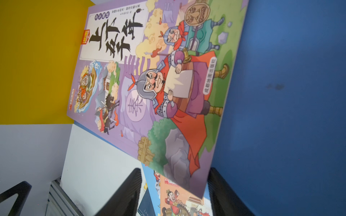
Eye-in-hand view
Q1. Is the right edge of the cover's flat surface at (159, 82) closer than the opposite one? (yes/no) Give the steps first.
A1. Normal (right, down, forward): x=-0.47, y=-0.10, z=-0.88
Result: yes

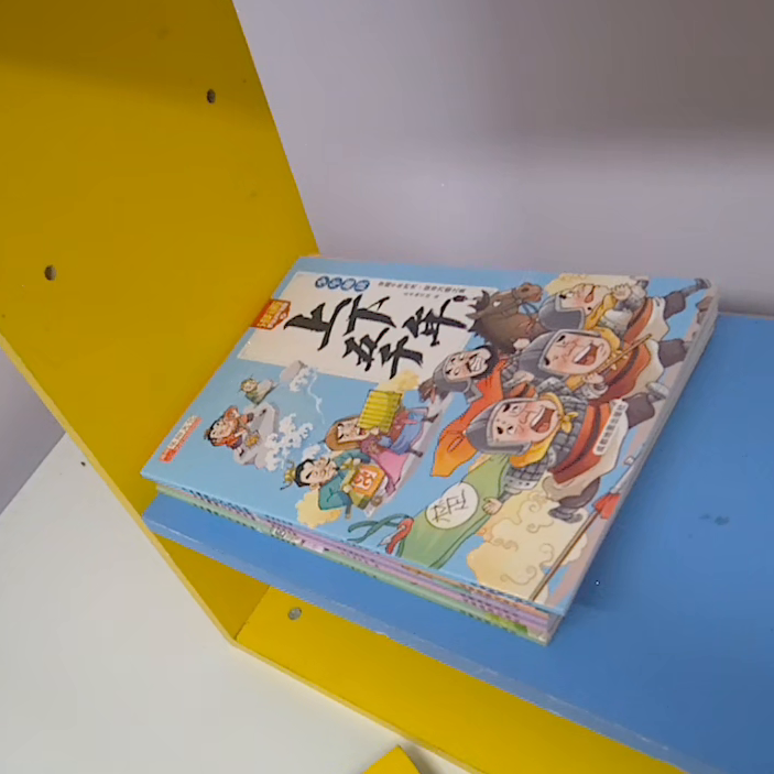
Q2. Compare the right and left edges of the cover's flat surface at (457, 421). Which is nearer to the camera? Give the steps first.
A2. Normal (right, down, forward): x=-0.24, y=-0.72, z=-0.65
Result: right

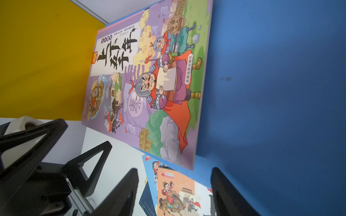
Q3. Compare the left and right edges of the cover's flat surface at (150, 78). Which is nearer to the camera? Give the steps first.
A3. Normal (right, down, forward): x=-0.56, y=-0.10, z=-0.82
Result: right

